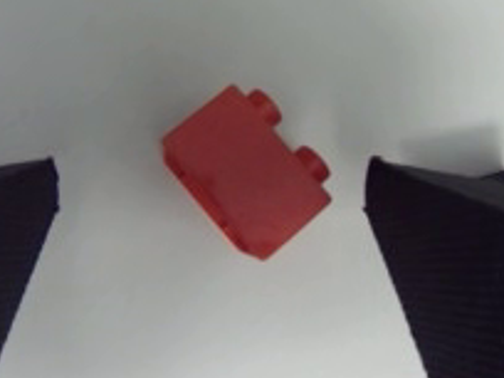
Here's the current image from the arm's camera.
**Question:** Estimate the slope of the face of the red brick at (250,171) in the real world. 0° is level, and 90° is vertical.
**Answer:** 2°

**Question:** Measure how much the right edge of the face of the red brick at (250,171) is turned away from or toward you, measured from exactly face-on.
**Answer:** away from me by 7°

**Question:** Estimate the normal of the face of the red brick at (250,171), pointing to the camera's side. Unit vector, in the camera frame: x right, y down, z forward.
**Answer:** [0.12, -0.07, -0.99]

